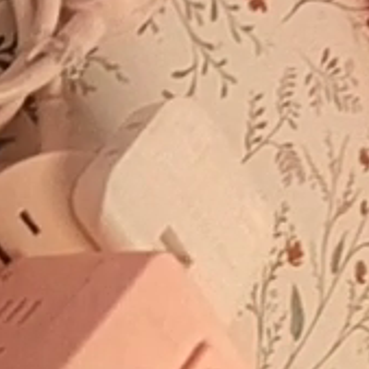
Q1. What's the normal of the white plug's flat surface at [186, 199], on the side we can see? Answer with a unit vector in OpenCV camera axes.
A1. x=0.69, y=-0.13, z=-0.71

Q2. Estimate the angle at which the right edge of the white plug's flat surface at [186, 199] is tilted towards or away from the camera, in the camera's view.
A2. away by 44°

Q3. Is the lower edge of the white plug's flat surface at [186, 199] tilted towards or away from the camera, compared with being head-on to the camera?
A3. towards

